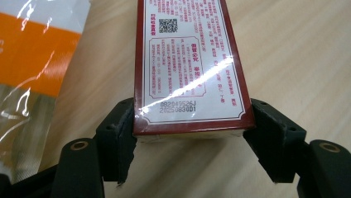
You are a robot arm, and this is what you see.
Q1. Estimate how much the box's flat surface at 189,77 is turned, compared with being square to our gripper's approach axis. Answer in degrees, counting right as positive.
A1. -2

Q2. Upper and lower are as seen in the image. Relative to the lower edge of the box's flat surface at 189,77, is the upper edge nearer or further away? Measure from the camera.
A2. Further away

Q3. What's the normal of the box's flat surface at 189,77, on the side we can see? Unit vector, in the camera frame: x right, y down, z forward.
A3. x=-0.03, y=-0.35, z=-0.93

